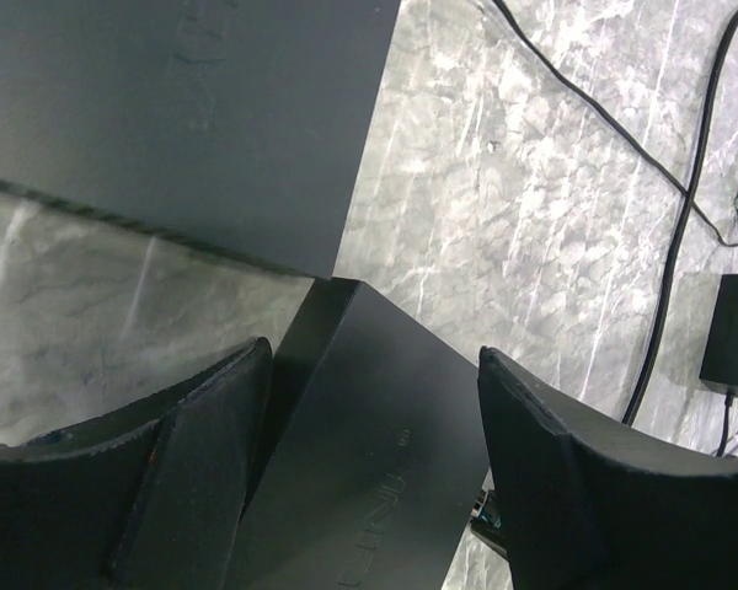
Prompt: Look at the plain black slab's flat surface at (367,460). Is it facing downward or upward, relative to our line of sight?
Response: Down

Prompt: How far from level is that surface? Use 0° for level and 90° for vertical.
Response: 2 deg

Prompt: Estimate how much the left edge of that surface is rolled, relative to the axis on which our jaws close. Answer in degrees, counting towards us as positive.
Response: 43

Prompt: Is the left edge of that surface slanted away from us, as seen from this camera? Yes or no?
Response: No

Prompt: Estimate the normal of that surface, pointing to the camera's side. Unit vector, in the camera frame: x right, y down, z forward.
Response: [0.64, 0.10, -0.76]

